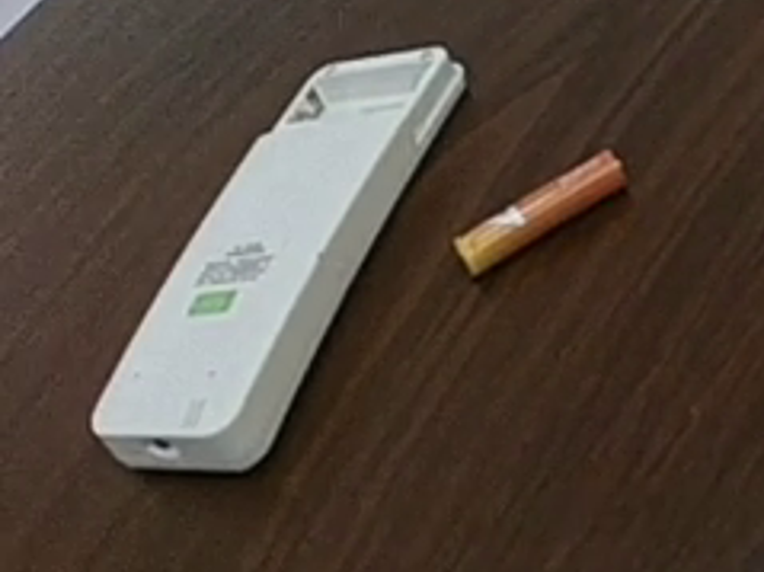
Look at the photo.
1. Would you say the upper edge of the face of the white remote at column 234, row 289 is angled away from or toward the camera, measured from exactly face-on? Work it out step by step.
Normal (right, down, forward): (-0.43, -0.67, -0.60)
Result: Away.
